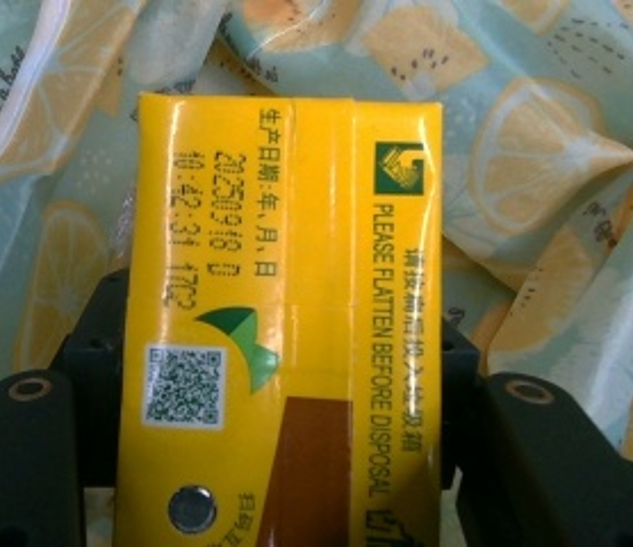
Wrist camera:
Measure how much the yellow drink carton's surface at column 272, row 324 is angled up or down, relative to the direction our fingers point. Up by 21 deg
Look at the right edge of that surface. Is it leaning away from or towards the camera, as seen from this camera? Away
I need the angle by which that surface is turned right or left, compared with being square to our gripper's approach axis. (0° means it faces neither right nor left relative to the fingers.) Right by 1 deg
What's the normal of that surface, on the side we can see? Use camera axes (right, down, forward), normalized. (0.23, -0.07, -0.97)
